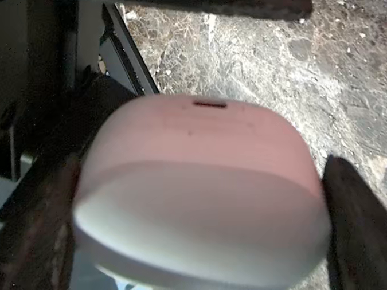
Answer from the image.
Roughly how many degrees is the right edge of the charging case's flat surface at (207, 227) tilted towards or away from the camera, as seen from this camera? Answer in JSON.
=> {"direction": "towards", "degrees": 3}
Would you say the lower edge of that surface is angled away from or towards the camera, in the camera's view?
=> Away
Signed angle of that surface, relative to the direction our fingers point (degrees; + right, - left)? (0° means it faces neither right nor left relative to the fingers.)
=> -4
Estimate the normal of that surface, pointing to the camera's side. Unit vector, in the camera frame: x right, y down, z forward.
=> x=-0.06, y=0.61, z=-0.79
